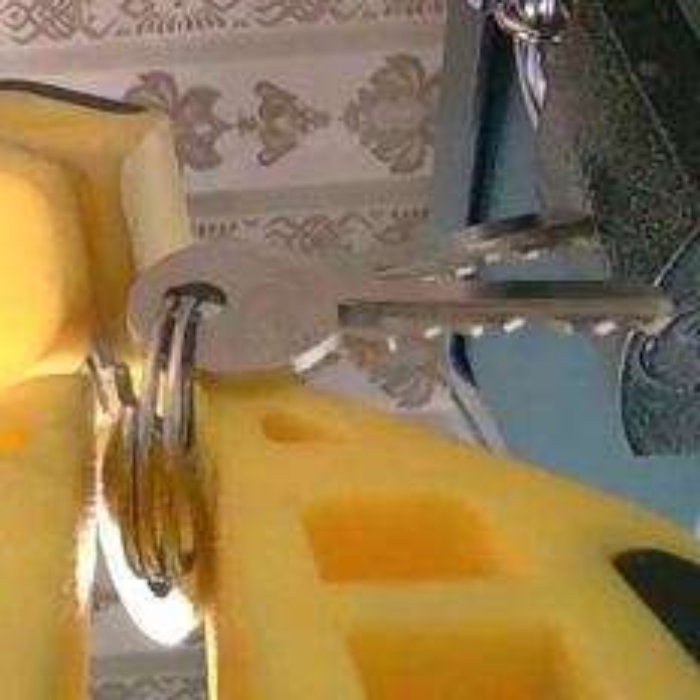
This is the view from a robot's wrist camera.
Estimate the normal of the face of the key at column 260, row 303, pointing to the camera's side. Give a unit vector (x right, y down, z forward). [0.39, -0.68, -0.62]
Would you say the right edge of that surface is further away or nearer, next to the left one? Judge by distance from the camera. Further away.
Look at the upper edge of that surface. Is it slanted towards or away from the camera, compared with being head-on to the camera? Away from the camera.
